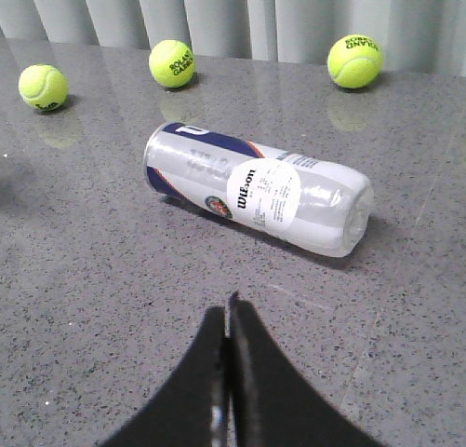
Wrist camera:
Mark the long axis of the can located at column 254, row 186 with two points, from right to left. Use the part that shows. column 366, row 227 and column 146, row 147
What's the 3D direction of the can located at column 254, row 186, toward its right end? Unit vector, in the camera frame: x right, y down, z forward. [0.81, 0.34, -0.48]
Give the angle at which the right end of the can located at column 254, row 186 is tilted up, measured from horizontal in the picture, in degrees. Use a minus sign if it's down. -20
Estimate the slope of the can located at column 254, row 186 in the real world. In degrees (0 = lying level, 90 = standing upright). 3°
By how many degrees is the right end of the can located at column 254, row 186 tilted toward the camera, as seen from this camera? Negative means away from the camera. 29
